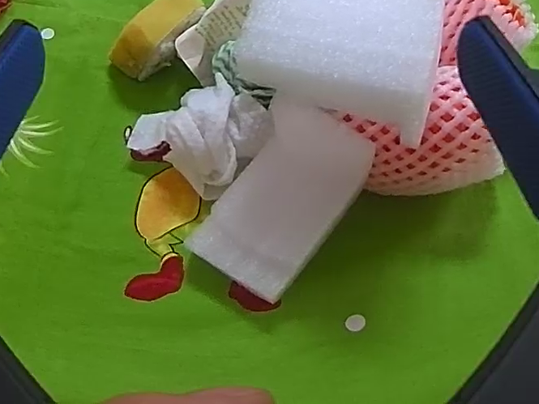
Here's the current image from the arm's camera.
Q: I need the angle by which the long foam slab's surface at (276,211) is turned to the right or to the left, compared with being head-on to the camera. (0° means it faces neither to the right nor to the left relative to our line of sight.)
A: 3° left
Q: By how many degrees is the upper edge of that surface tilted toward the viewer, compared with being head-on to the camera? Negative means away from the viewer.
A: -3
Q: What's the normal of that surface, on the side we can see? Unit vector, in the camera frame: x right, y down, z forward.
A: [-0.07, -0.07, -1.00]
